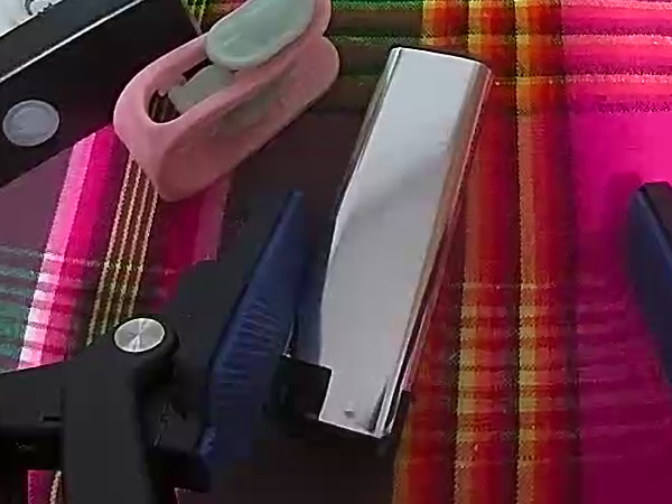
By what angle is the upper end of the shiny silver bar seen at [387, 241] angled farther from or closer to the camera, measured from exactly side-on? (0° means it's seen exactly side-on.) 17 deg farther
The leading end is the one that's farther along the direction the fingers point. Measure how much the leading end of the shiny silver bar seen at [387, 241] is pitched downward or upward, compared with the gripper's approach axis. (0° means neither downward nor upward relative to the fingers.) 40 deg up
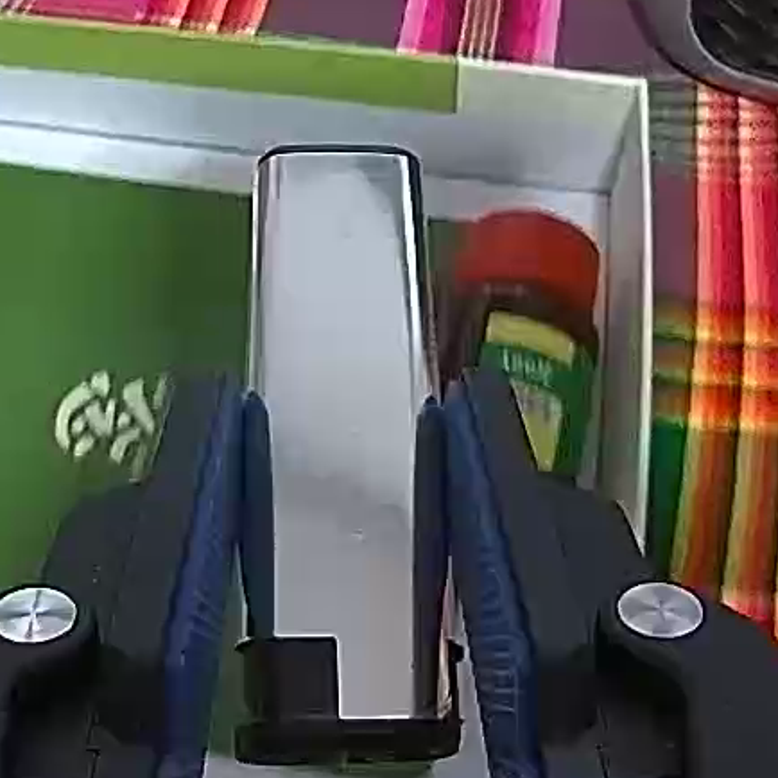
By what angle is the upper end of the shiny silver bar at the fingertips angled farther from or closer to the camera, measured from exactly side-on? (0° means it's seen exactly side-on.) 20 deg farther
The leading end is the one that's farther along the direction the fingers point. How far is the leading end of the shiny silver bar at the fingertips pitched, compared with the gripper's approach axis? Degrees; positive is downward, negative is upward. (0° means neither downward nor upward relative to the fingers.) -39
